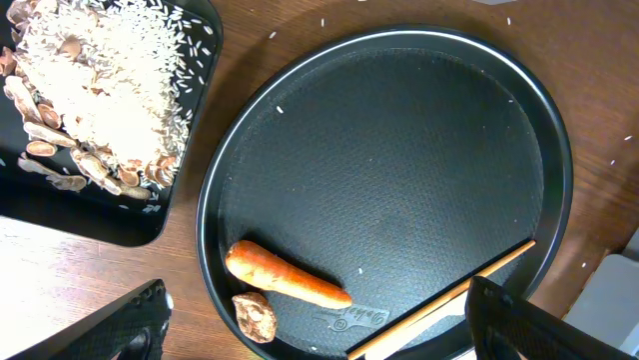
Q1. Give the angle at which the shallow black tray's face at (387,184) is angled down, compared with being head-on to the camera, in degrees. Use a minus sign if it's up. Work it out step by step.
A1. Normal (right, down, forward): (0.16, 0.31, -0.94)
Result: 20

